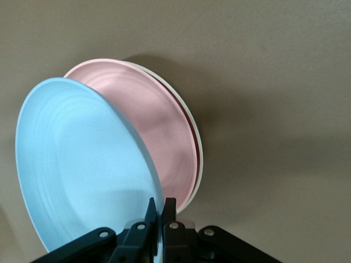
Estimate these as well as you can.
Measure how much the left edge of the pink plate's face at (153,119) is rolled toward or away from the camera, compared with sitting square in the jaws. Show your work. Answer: Normal (right, down, forward): [-0.41, 0.25, -0.88]
Line between the fingertips: [1.00, -0.01, 0.00]
Result: 24° away from the camera
